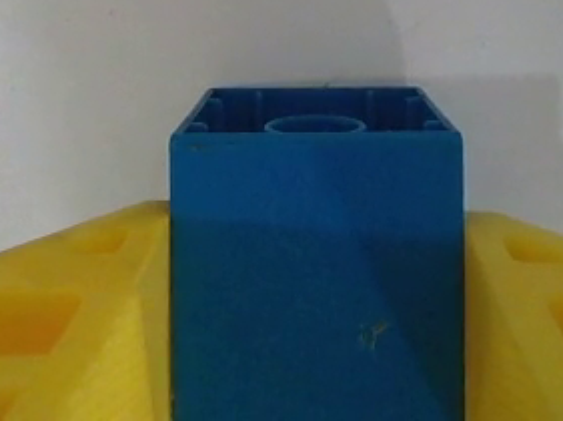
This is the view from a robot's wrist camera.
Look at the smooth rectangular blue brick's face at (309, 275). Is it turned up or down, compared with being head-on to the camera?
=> down
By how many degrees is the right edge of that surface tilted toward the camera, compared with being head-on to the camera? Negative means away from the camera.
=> 0
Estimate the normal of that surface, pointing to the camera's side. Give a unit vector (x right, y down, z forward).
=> x=-0.04, y=0.25, z=-0.97
